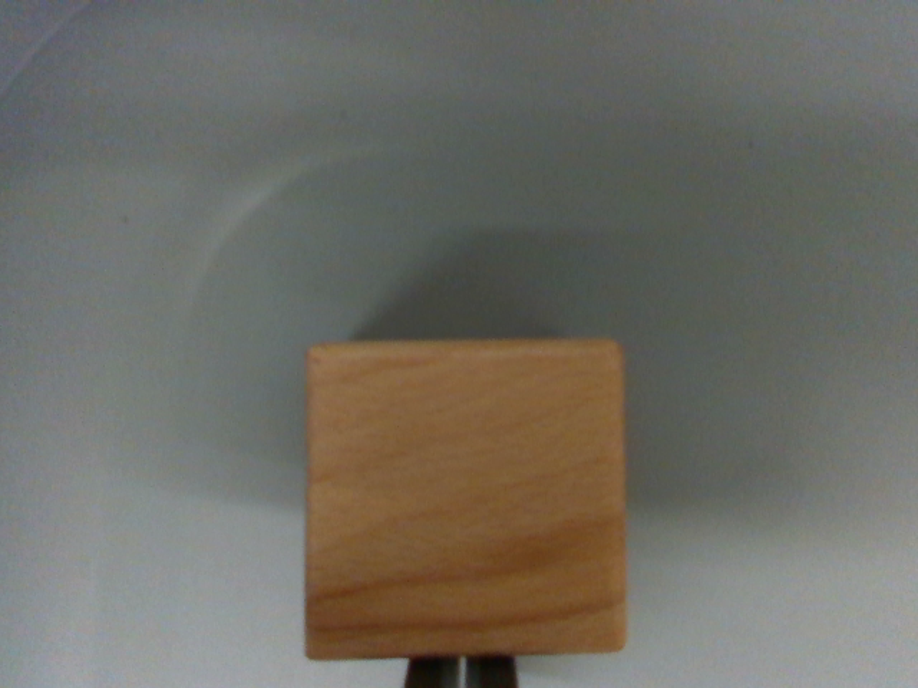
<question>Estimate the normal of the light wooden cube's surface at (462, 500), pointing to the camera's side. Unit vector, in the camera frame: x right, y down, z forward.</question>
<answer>x=0.02, y=-0.05, z=-1.00</answer>
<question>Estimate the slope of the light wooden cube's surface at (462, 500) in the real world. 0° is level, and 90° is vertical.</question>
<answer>4°</answer>
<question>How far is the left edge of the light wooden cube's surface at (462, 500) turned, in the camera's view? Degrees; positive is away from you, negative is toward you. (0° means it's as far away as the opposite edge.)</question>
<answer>-1</answer>
